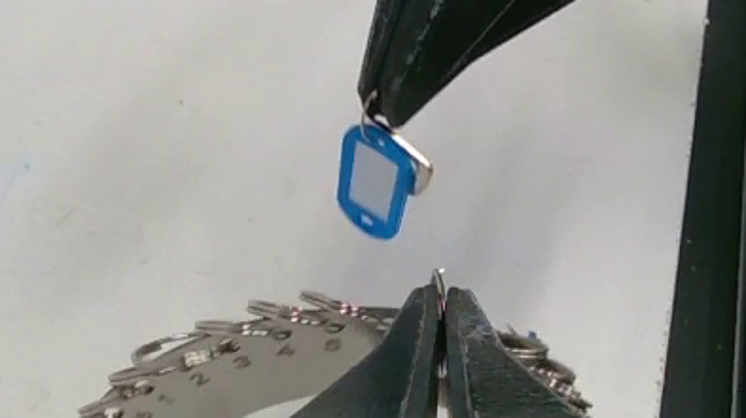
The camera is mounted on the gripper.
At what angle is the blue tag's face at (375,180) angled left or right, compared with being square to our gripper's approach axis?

Left by 26 deg

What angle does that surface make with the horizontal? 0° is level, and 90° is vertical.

80 deg

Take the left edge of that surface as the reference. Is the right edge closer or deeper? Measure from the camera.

Closer

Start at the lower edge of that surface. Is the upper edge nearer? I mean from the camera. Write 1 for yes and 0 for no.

1

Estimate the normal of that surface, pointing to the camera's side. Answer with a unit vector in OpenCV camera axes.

[-0.50, 0.53, -0.69]

